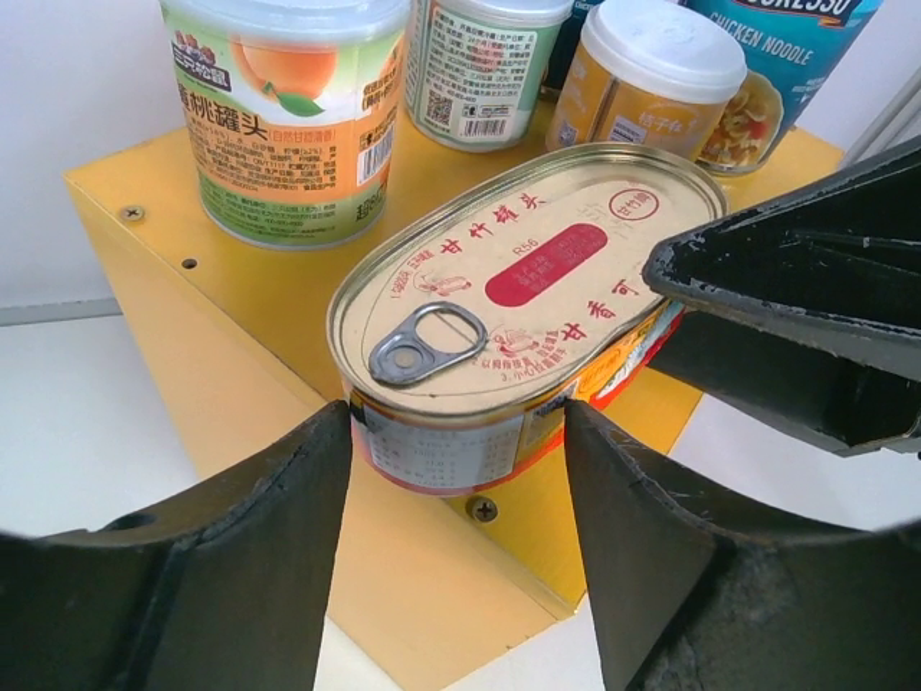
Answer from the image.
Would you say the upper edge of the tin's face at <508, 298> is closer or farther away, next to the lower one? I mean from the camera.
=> farther away
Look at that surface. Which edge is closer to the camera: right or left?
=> left
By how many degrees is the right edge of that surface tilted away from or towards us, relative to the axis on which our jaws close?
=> away by 6 degrees
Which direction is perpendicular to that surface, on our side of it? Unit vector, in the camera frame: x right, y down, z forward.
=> [0.10, -0.62, -0.78]
